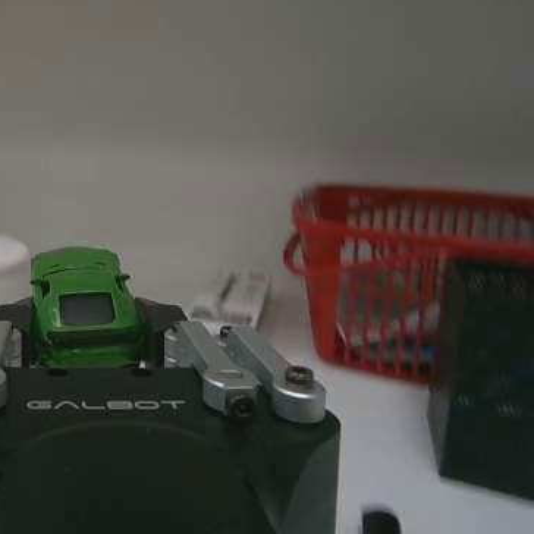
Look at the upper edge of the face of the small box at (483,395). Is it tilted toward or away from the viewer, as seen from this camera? Toward.
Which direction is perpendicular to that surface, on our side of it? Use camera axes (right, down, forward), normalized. (-0.15, 0.29, -0.94)
